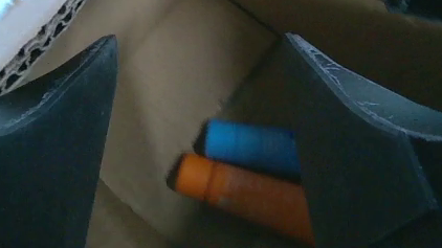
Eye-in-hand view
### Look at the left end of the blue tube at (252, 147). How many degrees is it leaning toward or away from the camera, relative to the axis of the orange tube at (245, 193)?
toward the camera by 2°

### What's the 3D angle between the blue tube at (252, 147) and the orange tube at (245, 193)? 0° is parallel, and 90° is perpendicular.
7°

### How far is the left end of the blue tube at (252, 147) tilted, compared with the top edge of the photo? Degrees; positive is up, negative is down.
12

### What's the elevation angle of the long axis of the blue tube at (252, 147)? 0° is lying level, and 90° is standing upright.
3°

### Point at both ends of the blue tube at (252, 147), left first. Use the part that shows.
(204, 136) and (302, 158)

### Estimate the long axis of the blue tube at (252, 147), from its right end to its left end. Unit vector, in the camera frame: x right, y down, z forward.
[-0.98, -0.20, 0.02]

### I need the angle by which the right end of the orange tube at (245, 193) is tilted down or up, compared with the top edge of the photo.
down by 20°

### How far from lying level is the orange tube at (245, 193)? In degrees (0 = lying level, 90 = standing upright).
4°

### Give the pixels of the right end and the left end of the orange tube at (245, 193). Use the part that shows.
(317, 219) and (178, 169)

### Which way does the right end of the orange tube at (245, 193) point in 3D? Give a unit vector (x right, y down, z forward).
[0.95, 0.30, -0.05]

